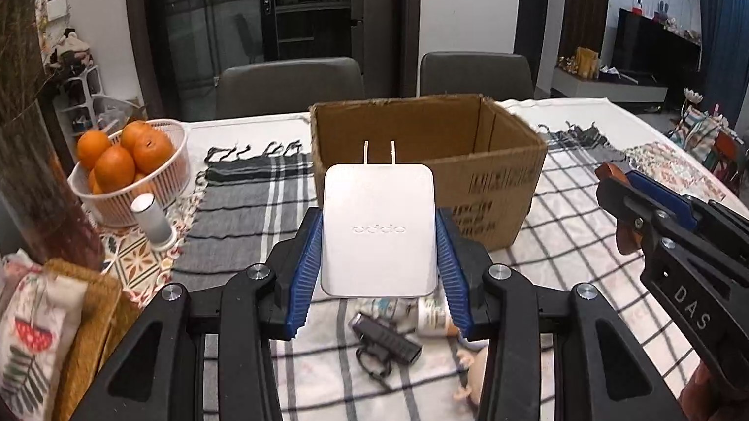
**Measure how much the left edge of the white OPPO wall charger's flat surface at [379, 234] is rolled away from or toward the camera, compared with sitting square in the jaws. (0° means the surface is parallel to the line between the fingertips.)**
0°

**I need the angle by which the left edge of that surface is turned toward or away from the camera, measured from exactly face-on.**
1° toward

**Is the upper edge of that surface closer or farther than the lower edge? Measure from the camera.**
Farther

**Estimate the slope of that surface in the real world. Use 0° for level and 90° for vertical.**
34°

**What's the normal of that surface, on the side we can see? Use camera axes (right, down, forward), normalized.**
[0.00, -0.22, -0.97]

